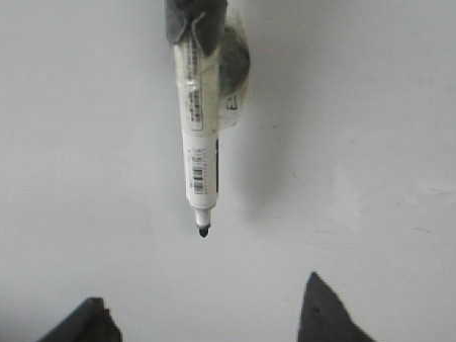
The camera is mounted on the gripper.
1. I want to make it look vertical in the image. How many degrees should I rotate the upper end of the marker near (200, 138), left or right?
turn it 2° right
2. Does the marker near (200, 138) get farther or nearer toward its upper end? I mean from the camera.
nearer
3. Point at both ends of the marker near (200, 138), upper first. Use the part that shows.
(197, 32) and (203, 237)
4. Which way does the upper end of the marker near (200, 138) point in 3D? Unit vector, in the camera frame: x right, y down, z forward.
x=0.02, y=-0.68, z=-0.74
